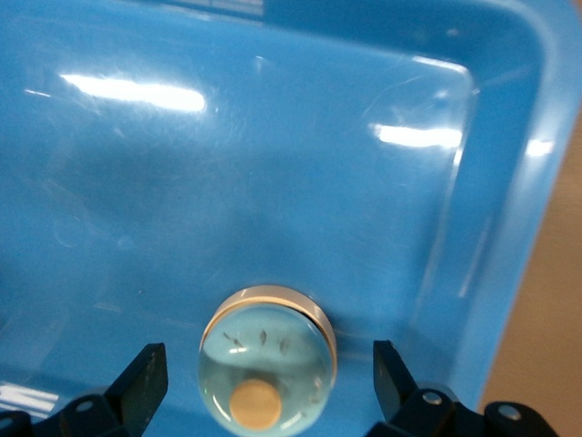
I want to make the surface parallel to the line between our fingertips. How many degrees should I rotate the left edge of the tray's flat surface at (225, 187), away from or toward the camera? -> Turn it 6° toward the camera
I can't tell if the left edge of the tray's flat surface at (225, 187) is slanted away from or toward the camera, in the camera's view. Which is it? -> Away from the camera
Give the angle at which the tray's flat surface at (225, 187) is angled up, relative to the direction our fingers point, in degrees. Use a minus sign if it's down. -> -3
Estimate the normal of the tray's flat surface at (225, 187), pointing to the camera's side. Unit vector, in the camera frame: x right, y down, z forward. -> x=-0.10, y=0.17, z=-0.98
